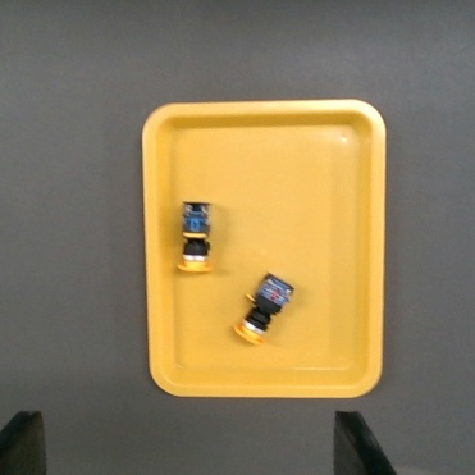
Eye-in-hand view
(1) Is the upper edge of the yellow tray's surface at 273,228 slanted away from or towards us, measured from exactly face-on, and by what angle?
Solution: Towards us by 3 degrees
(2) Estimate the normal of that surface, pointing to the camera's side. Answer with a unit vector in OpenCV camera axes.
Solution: x=-0.03, y=0.07, z=-1.00
